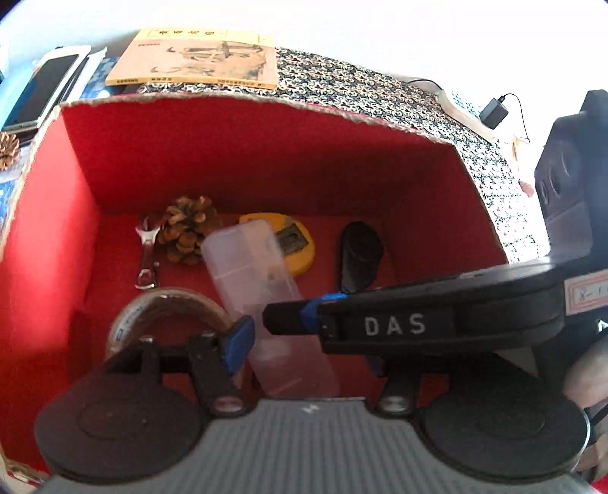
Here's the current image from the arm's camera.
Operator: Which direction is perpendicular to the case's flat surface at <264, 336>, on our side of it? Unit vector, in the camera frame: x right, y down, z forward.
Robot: x=0.34, y=-0.23, z=-0.91
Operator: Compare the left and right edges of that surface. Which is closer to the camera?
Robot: Left
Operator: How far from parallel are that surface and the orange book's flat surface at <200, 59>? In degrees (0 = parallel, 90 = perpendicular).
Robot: 9 degrees
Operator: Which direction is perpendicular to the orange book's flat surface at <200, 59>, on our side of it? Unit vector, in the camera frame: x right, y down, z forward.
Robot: x=0.31, y=-0.37, z=-0.87
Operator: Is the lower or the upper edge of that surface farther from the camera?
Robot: Upper
